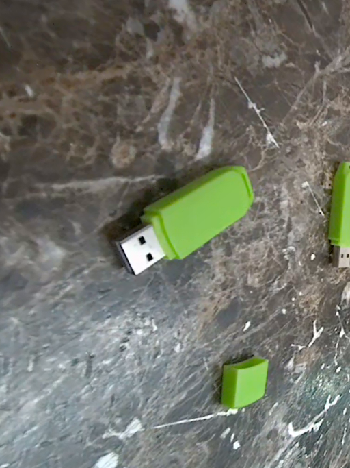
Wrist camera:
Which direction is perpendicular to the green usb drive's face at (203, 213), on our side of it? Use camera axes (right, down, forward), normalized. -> (0.61, 0.10, -0.78)
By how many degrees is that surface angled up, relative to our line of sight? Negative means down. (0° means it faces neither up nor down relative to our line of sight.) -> -6
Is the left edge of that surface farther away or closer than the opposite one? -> closer
